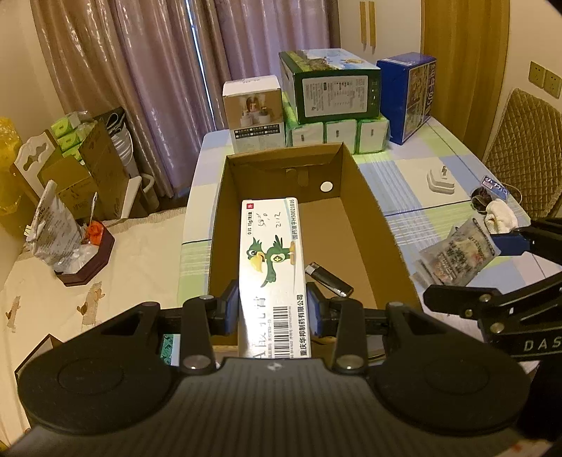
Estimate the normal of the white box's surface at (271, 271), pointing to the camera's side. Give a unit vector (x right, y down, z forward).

(0.01, -0.54, -0.84)

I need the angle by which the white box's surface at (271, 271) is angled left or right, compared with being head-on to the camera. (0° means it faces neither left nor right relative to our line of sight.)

2 degrees left

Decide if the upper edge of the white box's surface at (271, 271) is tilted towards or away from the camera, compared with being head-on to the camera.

Away from the camera

